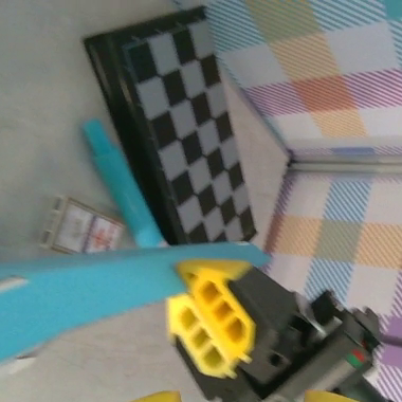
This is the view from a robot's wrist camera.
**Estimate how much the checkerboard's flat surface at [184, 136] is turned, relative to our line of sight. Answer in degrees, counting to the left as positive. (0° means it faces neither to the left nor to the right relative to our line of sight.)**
-49

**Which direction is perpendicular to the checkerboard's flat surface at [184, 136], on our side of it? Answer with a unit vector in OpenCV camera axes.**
(0.78, 0.06, -0.63)

